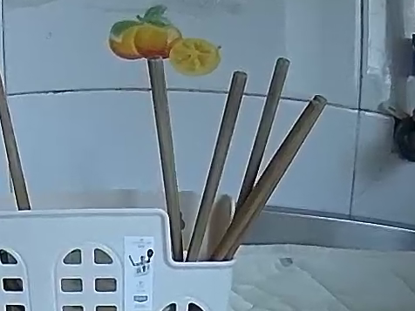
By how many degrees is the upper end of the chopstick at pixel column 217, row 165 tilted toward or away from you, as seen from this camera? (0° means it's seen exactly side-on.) 35 deg toward
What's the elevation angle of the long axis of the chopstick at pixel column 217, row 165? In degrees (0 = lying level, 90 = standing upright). 61 deg
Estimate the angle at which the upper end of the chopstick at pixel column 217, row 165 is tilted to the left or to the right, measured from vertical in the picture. 15 deg right
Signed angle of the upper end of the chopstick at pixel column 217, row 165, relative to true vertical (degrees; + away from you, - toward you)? -27
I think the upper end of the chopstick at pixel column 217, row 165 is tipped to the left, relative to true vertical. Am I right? no
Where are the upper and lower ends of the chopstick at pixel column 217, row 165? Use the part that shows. column 241, row 71 and column 191, row 260
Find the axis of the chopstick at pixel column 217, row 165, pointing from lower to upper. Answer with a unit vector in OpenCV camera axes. (0.20, -0.82, -0.54)
